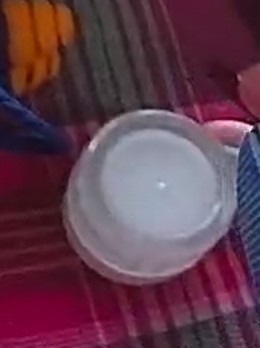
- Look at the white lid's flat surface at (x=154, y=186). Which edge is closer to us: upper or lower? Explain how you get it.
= Normal (right, down, forward): [0.27, -0.33, -0.90]
Result: Lower.
